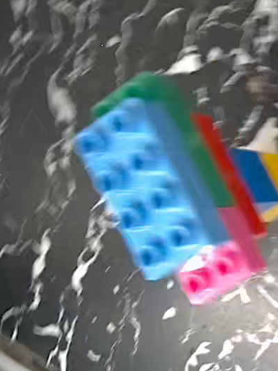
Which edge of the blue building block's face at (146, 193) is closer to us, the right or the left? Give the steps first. Normal (right, down, forward): x=-0.59, y=0.00, z=-0.81
Result: the right edge
